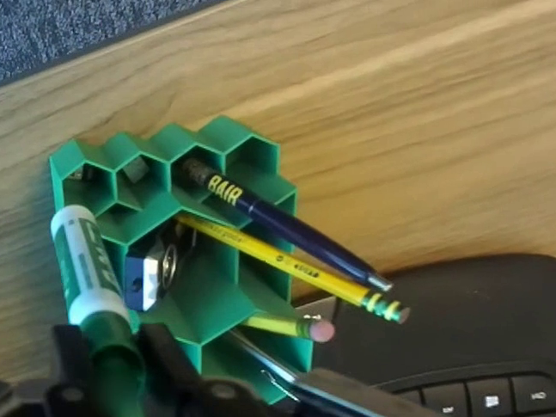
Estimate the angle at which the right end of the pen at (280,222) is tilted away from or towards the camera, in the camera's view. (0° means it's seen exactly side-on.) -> 29 degrees towards
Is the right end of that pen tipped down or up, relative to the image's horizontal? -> Down
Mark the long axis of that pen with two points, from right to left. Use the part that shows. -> (390,288) and (181,161)
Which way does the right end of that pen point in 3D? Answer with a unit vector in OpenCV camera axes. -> x=0.73, y=0.48, z=-0.49
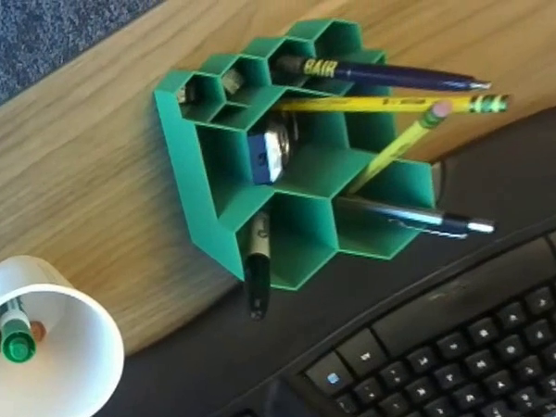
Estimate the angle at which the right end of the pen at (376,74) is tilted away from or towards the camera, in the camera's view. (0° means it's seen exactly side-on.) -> 30 degrees towards
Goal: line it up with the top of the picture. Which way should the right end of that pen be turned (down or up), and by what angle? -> Turn it 6 degrees up
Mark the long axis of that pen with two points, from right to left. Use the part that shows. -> (490,86) and (275,63)
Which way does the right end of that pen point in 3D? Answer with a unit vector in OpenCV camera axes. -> x=0.79, y=0.28, z=-0.54
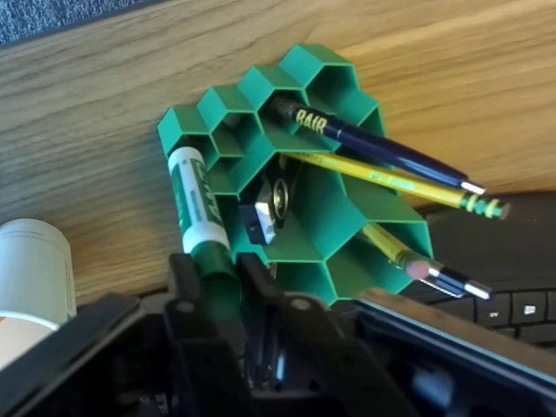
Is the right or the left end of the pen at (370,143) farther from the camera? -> Left
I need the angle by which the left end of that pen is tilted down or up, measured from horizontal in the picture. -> 23 degrees up
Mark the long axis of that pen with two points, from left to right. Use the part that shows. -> (271,101) and (484,192)
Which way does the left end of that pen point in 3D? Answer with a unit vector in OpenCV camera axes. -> x=-0.81, y=-0.48, z=0.33
